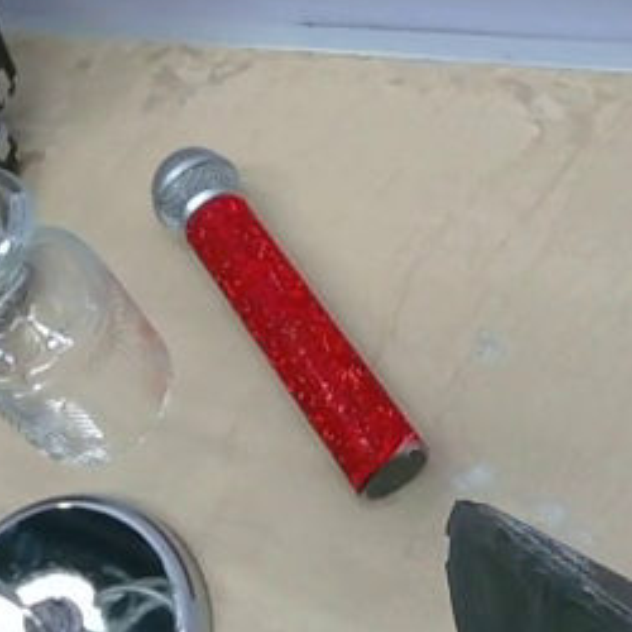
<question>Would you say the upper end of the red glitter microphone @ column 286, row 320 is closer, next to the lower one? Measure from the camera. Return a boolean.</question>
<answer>False</answer>
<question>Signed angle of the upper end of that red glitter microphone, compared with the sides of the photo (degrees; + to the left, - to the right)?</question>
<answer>35</answer>
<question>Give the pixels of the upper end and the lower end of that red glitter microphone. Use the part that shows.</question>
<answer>column 170, row 154 and column 402, row 487</answer>
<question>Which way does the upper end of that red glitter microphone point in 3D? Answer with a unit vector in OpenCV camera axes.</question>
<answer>(-0.51, -0.70, 0.50)</answer>
